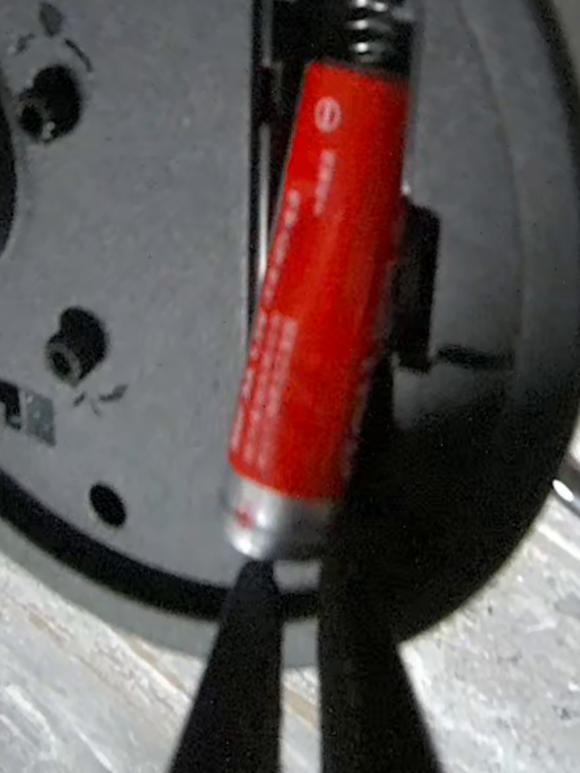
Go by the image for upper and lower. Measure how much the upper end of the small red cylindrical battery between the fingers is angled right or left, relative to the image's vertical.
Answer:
10° right
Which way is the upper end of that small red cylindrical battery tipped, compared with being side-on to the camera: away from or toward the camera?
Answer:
toward the camera
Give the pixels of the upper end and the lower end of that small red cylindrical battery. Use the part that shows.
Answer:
<362, 67> and <274, 562>
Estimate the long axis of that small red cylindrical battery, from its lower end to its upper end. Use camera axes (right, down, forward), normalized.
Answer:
x=0.18, y=-0.91, z=-0.37
